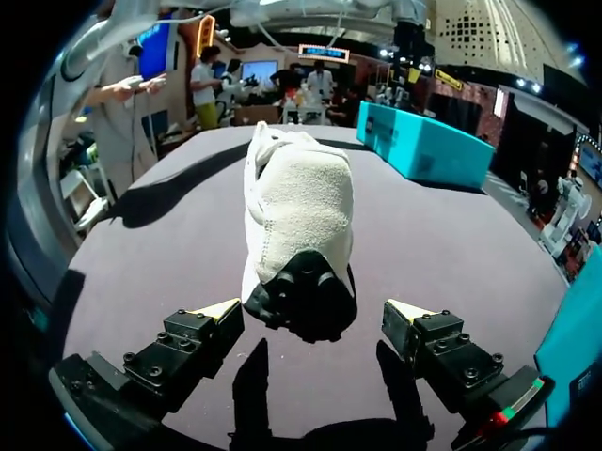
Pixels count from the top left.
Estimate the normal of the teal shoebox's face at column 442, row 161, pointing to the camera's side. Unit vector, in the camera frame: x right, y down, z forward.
x=0.09, y=0.62, z=-0.78
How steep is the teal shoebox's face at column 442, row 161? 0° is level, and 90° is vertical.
90°
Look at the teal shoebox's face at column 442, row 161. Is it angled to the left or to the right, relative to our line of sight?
Right
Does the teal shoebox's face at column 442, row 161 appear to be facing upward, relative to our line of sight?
No
